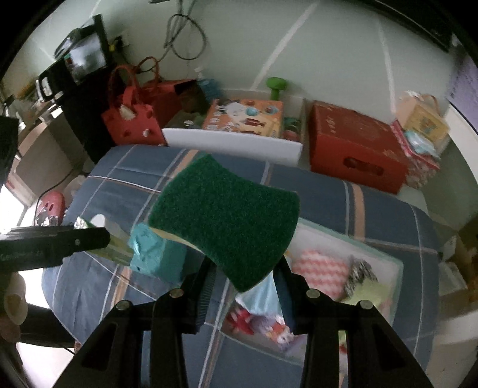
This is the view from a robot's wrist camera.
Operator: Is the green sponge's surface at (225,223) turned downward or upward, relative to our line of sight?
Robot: upward
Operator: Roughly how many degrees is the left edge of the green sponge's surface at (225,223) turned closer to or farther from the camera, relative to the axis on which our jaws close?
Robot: 6° farther from the camera
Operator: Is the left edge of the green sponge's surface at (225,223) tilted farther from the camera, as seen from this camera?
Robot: yes
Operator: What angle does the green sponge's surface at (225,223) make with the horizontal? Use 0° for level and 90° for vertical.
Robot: 6°
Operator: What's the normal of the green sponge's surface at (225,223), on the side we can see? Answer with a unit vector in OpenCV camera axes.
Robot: x=-0.11, y=-0.52, z=-0.85
